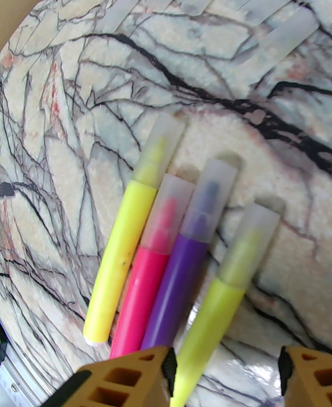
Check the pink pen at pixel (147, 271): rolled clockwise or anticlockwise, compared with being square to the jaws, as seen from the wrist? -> clockwise
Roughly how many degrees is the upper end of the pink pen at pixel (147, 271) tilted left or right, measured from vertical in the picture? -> 17 degrees right
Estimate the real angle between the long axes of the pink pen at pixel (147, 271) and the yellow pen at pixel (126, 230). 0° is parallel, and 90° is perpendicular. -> 2 degrees
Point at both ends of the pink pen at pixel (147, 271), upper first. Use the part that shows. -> (179, 178) and (122, 362)
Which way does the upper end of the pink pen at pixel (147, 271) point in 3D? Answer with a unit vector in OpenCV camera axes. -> (0.34, -0.94, -0.04)
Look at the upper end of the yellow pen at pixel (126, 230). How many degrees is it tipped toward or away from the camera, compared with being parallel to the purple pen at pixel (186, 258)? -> 1 degree toward
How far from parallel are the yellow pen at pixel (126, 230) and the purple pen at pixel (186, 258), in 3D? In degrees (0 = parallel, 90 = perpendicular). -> 2 degrees
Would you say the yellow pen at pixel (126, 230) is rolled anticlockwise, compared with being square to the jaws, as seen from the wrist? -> nope
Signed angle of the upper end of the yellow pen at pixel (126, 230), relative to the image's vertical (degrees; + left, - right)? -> -19
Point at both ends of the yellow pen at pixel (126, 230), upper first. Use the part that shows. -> (174, 116) and (93, 346)
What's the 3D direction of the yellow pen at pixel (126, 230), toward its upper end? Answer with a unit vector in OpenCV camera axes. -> (0.37, -0.93, -0.03)
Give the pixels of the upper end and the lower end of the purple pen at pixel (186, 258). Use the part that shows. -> (222, 161) and (153, 353)
